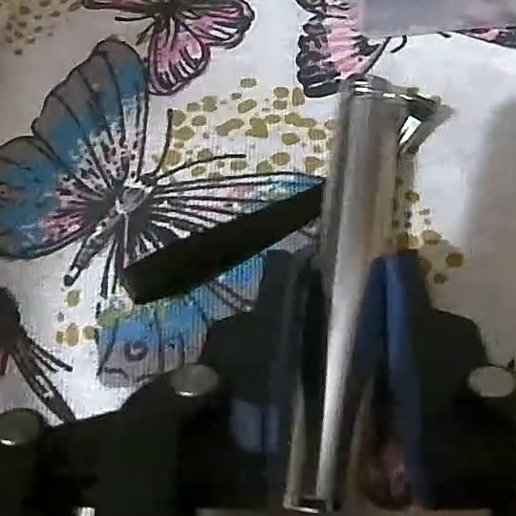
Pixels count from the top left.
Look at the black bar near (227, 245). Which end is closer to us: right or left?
The left end
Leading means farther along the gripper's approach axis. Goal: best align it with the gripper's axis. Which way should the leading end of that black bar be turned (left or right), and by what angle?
Turn it 56 degrees left
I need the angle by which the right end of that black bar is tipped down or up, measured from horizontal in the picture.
26 degrees up
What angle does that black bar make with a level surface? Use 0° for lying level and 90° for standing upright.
4 degrees
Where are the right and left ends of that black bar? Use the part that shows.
(328, 195) and (126, 294)
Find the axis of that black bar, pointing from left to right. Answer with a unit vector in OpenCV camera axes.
(0.86, -0.45, 0.26)
